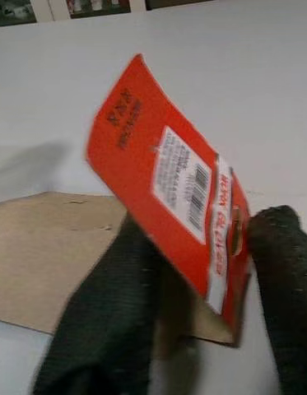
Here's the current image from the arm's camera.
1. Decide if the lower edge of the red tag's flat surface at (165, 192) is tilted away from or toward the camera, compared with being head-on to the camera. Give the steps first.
Normal (right, down, forward): x=0.75, y=-0.34, z=-0.57
Result: toward
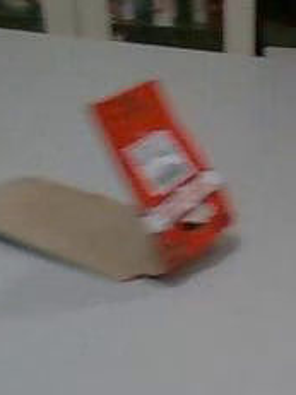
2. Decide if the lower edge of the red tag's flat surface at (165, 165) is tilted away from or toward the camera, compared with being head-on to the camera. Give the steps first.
Normal (right, down, forward): x=0.54, y=-0.30, z=-0.79
Result: toward
